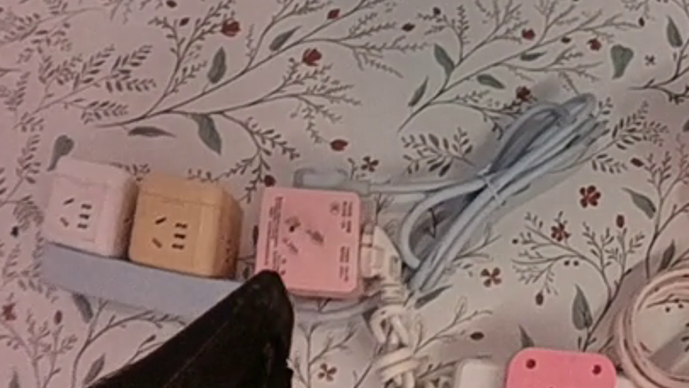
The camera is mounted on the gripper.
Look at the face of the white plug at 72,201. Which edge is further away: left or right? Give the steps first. Normal (right, down, forward): (-0.09, -0.26, -0.96)
Result: Left
